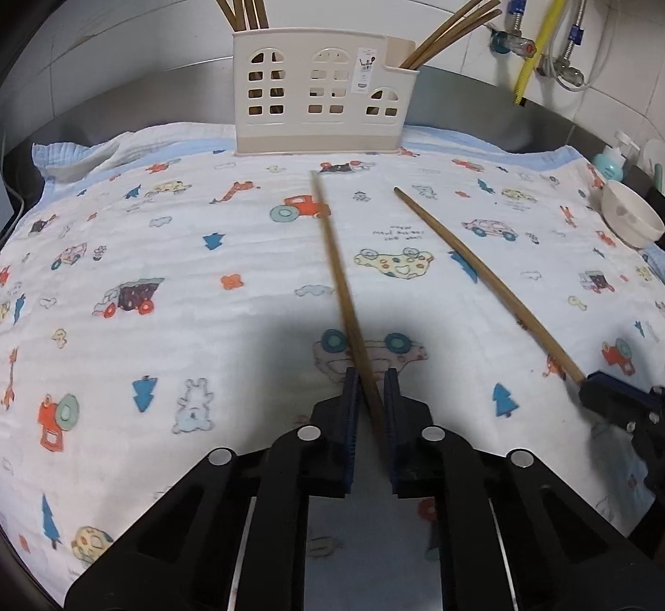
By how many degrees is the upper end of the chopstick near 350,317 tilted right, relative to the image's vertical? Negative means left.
-15
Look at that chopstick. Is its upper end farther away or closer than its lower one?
farther away
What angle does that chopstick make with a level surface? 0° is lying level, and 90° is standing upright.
1°
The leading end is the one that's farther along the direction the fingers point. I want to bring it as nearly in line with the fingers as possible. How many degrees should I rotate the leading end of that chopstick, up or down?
turn it down by 37°
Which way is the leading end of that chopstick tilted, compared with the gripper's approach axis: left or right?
left
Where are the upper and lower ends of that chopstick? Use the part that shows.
314,170 and 390,463
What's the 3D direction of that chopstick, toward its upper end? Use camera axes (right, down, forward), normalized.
x=-0.17, y=-0.77, z=0.61
